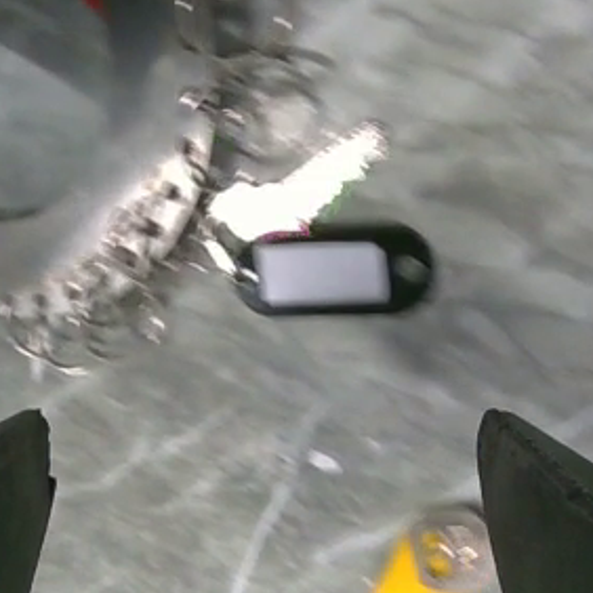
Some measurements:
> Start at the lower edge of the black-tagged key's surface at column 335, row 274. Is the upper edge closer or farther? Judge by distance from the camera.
closer
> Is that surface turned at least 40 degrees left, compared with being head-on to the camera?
no
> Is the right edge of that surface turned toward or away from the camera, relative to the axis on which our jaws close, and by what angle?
20 degrees toward
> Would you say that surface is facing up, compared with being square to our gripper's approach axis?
yes
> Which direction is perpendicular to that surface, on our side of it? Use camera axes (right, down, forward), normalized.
x=-0.35, y=0.32, z=-0.88
